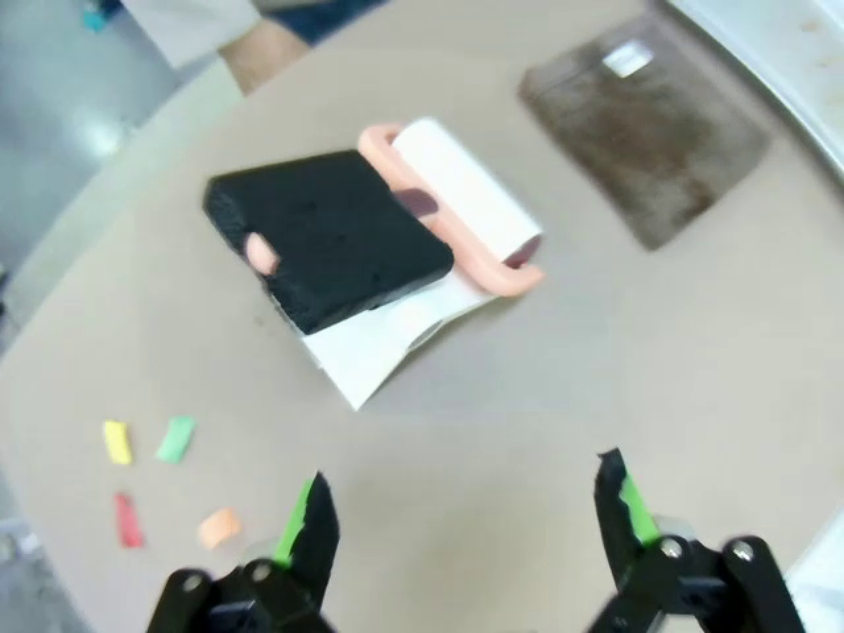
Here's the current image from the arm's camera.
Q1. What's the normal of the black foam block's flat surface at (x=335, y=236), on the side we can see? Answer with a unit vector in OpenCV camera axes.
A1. (0.47, -0.54, -0.70)

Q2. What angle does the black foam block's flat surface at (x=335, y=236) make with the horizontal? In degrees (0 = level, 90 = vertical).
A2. 42 degrees

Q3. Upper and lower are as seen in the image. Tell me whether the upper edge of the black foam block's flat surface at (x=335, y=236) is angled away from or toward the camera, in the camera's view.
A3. Away

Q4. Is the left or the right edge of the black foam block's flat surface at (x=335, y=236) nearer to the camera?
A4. Left

